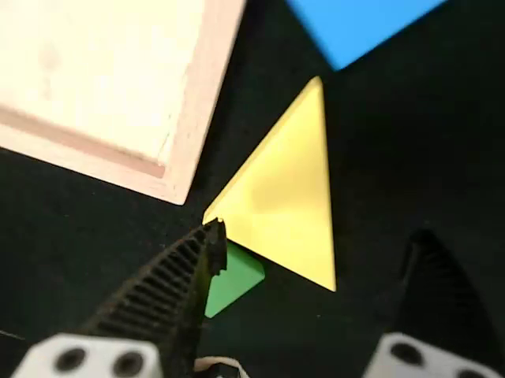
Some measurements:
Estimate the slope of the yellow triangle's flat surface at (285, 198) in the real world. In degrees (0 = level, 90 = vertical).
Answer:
3°.
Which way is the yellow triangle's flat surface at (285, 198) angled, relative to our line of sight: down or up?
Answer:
Down.
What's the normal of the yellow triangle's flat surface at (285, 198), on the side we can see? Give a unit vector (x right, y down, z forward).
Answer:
(-0.08, 0.58, -0.81)
